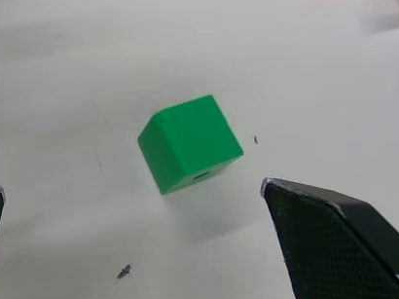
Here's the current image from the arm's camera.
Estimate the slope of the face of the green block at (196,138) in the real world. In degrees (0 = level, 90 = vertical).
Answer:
4°
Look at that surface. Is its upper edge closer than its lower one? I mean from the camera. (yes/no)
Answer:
no
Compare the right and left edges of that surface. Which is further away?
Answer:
right
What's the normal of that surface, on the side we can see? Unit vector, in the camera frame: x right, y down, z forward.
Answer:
x=0.39, y=-0.33, z=-0.86
